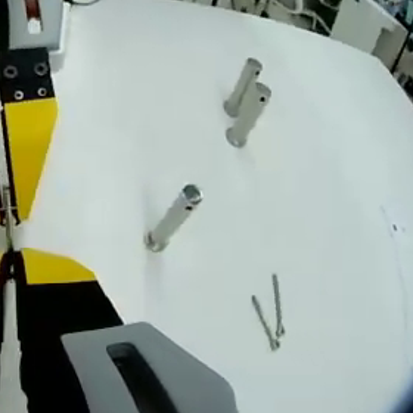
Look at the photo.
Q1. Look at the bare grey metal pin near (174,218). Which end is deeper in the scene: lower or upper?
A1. Lower

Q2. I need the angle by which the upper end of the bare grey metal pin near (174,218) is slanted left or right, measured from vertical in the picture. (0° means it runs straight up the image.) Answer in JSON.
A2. {"direction": "right", "degrees": 38}

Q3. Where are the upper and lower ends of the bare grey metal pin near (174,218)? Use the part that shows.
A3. (197,186) and (150,248)

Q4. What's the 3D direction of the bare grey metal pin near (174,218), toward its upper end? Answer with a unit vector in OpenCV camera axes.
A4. (0.44, -0.51, -0.74)

